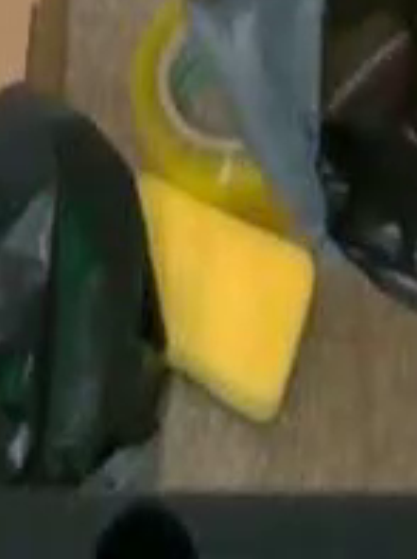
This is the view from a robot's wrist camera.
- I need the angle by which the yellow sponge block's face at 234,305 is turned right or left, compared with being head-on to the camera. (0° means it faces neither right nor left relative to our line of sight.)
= left by 2°
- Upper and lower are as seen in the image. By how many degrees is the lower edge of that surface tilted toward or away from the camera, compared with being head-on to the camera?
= toward by 15°
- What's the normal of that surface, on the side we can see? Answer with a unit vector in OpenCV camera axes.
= (-0.06, -0.27, -0.96)
